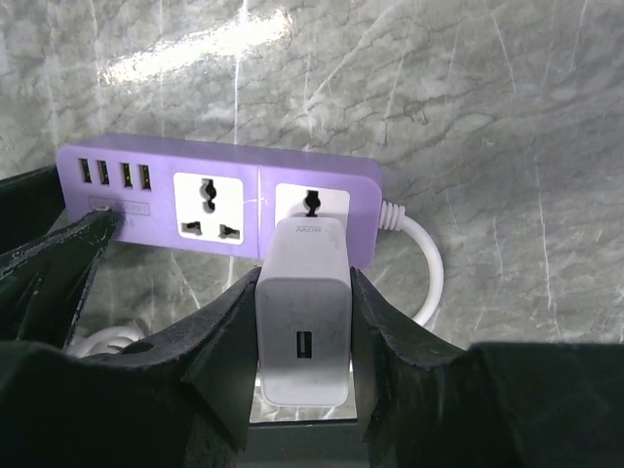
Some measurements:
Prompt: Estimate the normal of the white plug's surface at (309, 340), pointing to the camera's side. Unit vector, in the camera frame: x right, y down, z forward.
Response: (-0.05, 0.34, -0.94)

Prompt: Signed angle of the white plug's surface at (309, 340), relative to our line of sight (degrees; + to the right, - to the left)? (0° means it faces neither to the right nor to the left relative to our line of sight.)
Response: -4

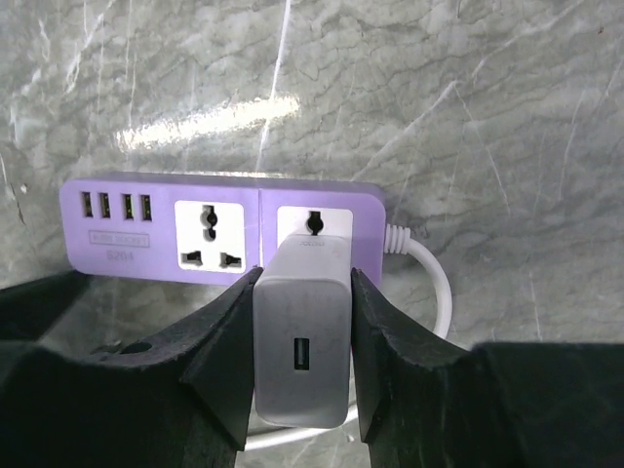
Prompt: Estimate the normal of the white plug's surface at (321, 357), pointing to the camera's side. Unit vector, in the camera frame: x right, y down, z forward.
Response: (-0.08, 0.20, -0.98)

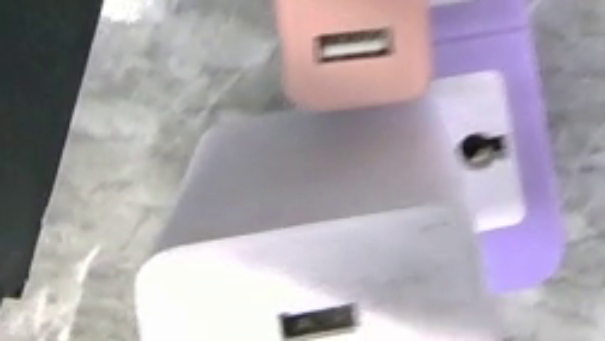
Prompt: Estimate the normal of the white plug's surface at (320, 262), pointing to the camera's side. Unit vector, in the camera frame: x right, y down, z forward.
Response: (-0.03, 0.33, -0.94)

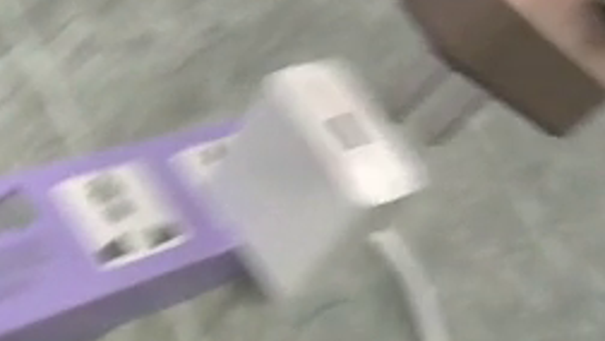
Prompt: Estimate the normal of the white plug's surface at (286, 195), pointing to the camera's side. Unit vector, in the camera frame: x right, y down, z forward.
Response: (-0.67, 0.20, -0.72)

